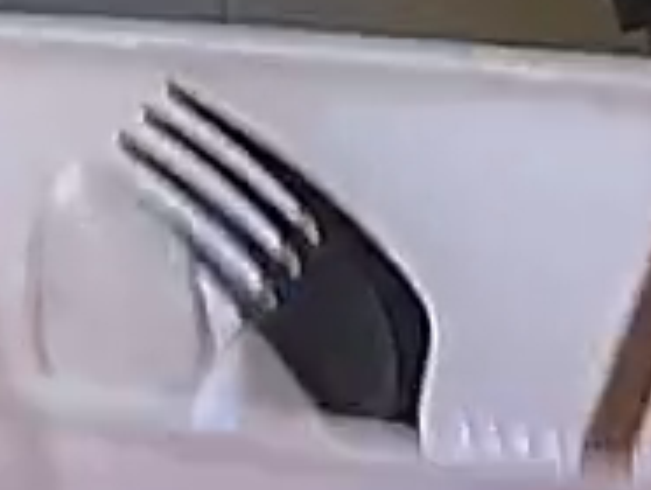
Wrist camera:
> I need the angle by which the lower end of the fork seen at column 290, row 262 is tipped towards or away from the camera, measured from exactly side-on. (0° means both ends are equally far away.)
5° away
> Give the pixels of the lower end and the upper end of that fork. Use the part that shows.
column 426, row 421 and column 153, row 103
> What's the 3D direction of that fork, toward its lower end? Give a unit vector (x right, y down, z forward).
(0.65, 0.76, 0.10)
